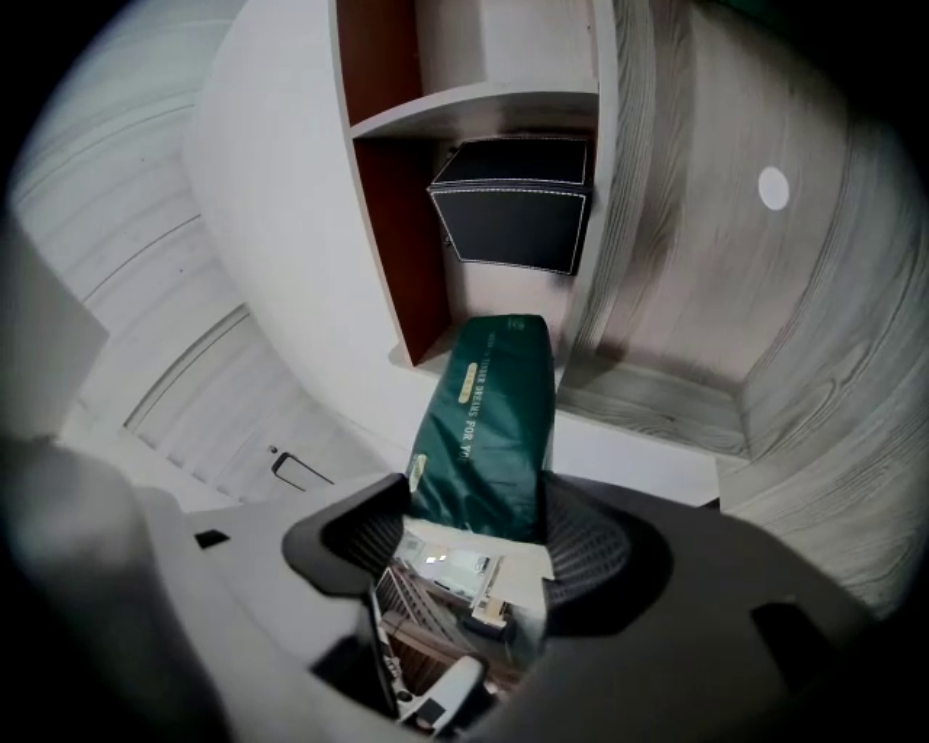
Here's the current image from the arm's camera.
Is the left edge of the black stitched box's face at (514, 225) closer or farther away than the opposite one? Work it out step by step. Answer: Normal (right, down, forward): (-0.34, 0.92, -0.21)
Result: Farther away.
